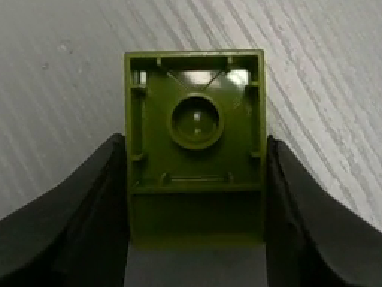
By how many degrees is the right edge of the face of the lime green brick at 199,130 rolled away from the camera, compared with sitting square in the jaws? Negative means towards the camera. 1
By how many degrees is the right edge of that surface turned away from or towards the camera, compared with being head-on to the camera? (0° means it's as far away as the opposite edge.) towards by 2 degrees
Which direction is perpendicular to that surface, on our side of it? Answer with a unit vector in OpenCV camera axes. [-0.04, 0.01, -1.00]
